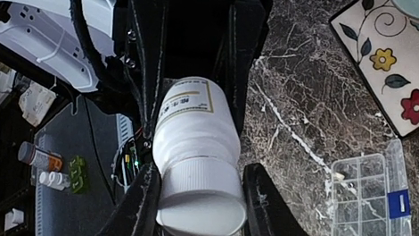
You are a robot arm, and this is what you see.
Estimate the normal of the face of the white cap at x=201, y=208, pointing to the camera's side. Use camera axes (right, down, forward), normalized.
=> (0.02, 0.44, -0.90)
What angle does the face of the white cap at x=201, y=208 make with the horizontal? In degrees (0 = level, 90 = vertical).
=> 58°.
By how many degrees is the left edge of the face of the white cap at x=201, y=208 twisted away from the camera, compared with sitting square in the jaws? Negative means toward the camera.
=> 0
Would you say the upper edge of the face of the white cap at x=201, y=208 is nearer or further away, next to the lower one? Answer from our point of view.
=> Nearer.
